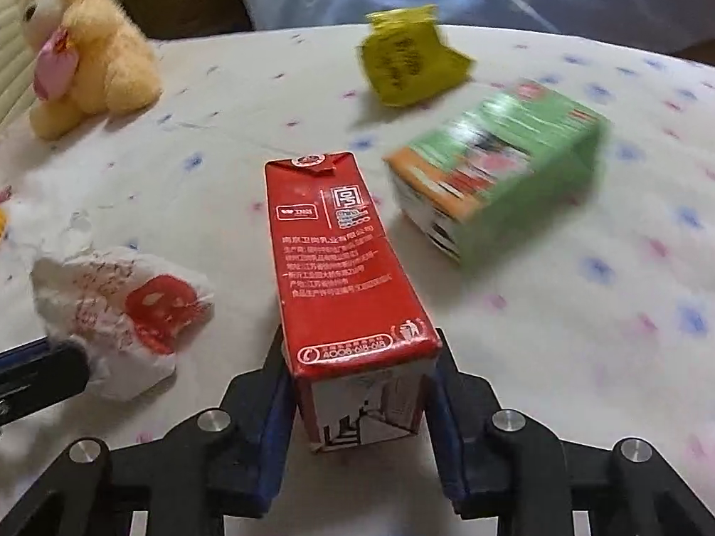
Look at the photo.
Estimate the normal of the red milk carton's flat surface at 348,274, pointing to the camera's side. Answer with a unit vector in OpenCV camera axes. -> [-0.04, -0.72, -0.69]
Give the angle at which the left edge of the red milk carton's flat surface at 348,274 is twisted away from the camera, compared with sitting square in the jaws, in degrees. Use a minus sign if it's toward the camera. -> 3
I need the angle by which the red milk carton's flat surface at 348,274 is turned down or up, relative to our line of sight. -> 45° up.
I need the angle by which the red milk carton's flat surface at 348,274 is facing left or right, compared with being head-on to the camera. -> 4° left.
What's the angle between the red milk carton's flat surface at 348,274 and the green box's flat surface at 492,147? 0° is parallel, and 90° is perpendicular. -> 17°.
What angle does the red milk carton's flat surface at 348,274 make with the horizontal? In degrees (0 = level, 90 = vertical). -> 15°.
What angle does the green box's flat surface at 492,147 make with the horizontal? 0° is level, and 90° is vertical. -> 3°.
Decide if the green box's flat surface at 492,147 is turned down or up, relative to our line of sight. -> Up.
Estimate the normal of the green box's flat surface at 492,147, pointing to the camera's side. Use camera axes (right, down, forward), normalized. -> [-0.28, -0.56, -0.78]
